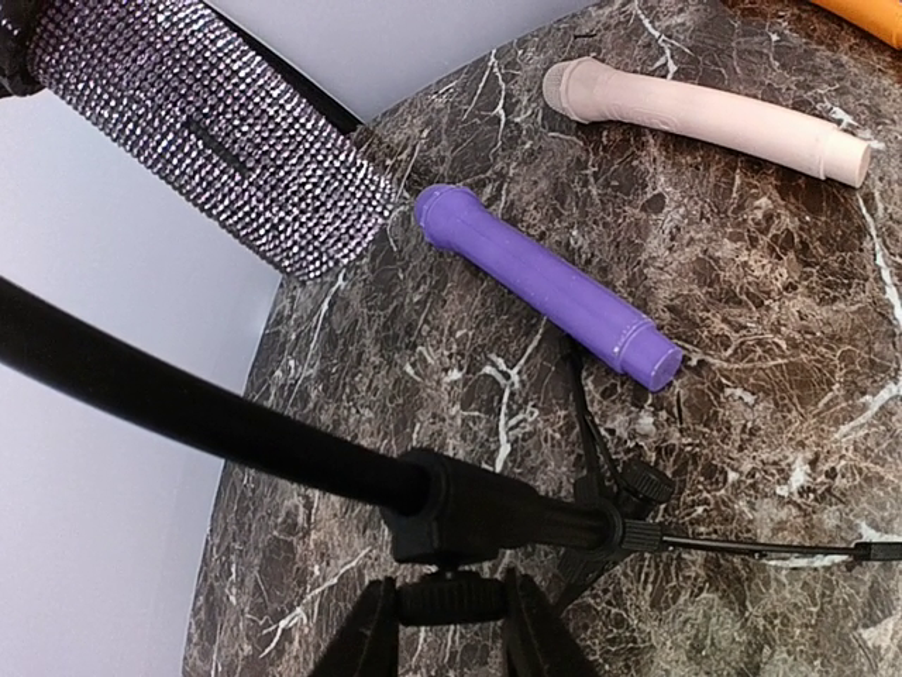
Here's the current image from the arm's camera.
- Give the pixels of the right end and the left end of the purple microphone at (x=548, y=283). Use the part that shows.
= (x=673, y=376) and (x=418, y=196)
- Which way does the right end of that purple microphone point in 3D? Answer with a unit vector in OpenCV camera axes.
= [0.50, 0.52, -0.70]
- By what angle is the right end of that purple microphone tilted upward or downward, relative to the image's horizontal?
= Downward by 35°
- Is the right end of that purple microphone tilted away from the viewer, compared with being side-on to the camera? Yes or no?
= No
